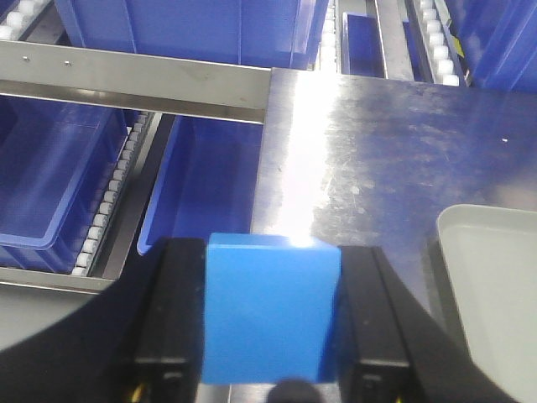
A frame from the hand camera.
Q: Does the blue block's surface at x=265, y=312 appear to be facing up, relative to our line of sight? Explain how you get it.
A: Normal (right, down, forward): x=0.12, y=0.26, z=-0.96
Result: no
